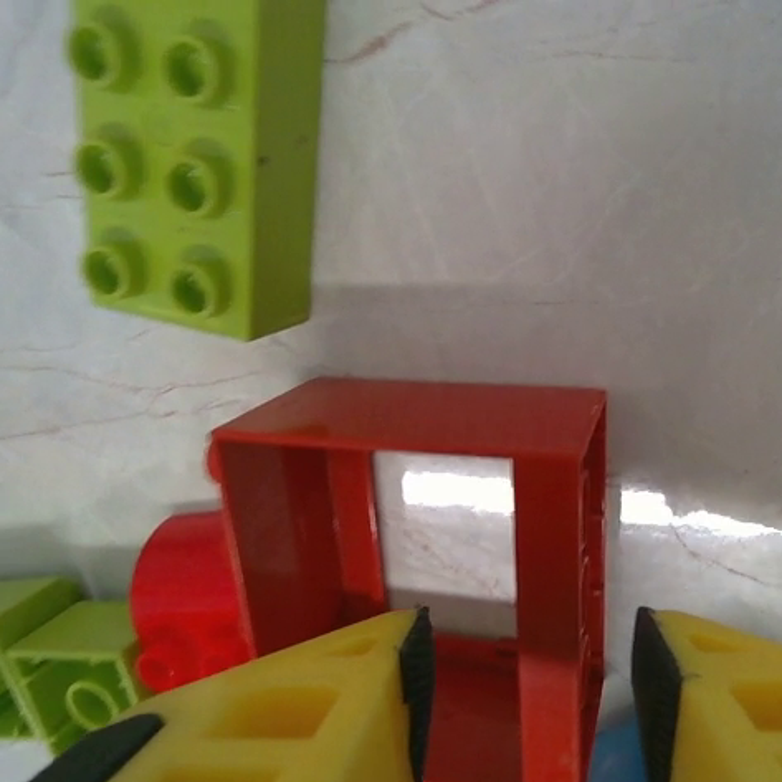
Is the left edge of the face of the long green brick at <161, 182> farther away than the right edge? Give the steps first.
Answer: Normal (right, down, forward): (-0.41, 0.29, -0.87)
Result: Yes
